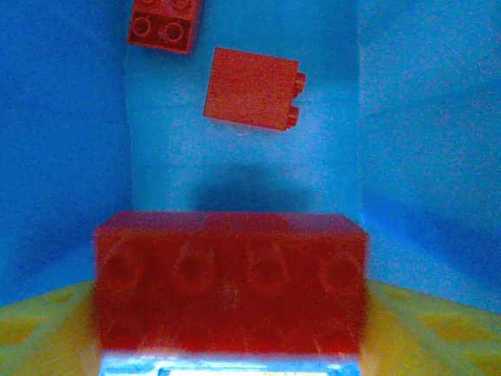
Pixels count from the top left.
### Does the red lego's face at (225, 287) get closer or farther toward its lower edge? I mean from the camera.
farther

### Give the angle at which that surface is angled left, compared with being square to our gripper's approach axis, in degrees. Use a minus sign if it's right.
1

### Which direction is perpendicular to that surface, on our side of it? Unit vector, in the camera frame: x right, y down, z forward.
(0.06, 0.09, -0.99)

